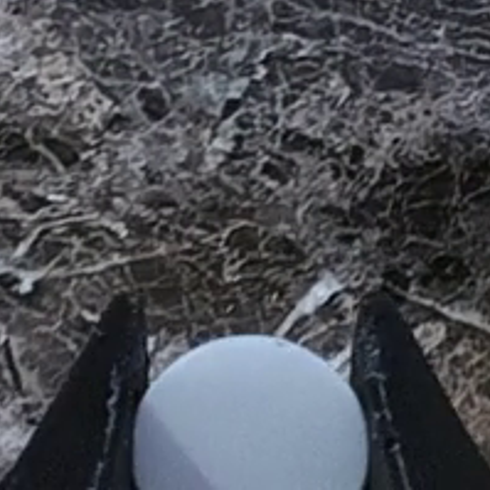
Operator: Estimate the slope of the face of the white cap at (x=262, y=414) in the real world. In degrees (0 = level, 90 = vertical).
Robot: 8 degrees
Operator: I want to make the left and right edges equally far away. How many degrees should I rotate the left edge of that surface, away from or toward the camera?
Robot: turn it 5 degrees toward the camera
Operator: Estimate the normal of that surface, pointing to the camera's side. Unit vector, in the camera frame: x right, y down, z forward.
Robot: [-0.10, -0.22, -0.97]
